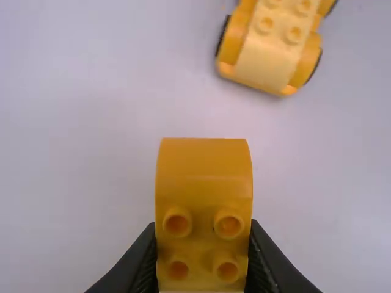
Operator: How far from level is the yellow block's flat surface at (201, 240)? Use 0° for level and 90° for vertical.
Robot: 7°
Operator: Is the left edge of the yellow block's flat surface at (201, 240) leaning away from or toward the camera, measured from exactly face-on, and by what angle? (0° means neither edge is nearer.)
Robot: away from the camera by 1°
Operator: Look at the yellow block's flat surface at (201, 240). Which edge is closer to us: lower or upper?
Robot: the upper edge
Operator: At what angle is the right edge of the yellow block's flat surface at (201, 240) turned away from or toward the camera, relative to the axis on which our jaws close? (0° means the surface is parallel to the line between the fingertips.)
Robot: toward the camera by 1°
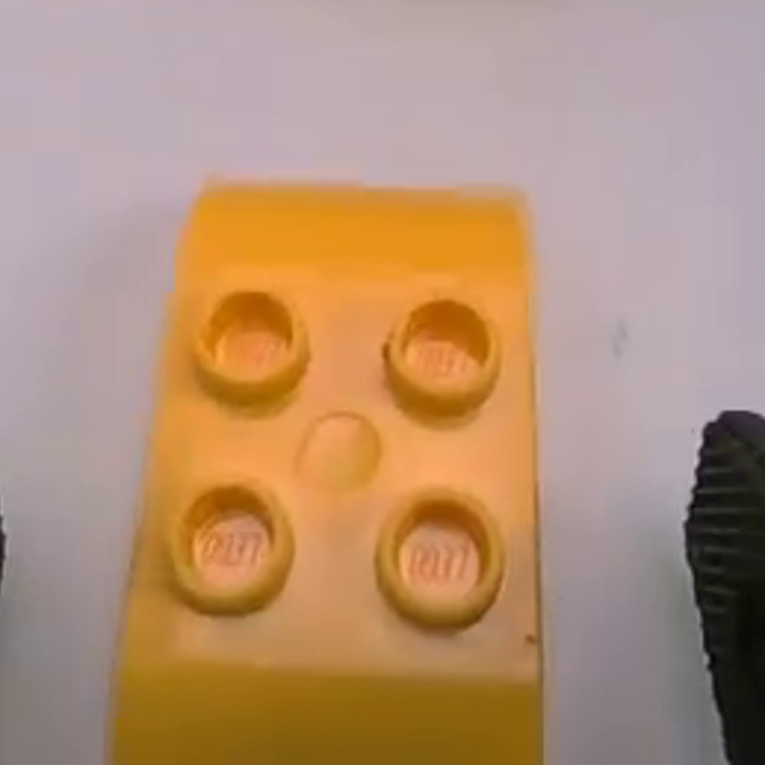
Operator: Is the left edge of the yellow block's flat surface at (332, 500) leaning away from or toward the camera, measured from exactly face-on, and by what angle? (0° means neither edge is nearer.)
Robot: away from the camera by 3°
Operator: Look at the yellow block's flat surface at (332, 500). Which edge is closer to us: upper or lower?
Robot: the lower edge
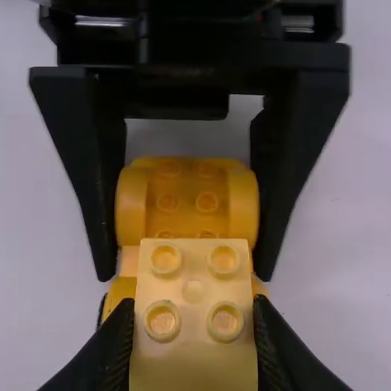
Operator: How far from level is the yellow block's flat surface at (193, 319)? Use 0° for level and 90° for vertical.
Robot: 1°
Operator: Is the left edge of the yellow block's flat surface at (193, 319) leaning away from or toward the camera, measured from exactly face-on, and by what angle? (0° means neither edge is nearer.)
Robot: 0°
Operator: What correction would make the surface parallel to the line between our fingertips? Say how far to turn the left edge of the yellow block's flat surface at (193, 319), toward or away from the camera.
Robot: 0°
